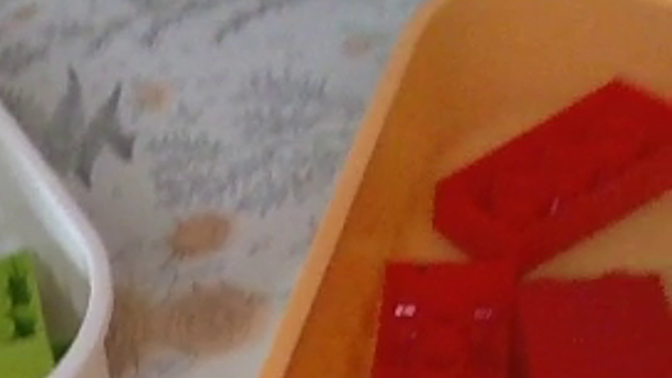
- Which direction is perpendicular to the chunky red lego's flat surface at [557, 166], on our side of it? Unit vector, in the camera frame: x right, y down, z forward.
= [0.01, -0.66, -0.75]
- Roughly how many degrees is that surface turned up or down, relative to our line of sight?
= 42° up
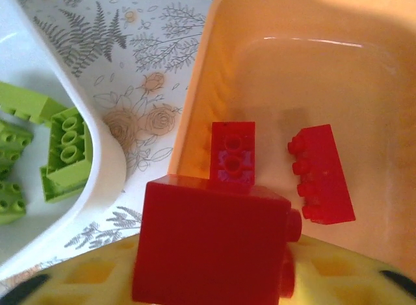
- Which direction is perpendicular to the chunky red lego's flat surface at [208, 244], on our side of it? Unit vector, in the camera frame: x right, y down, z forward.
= [-0.04, -0.01, -1.00]
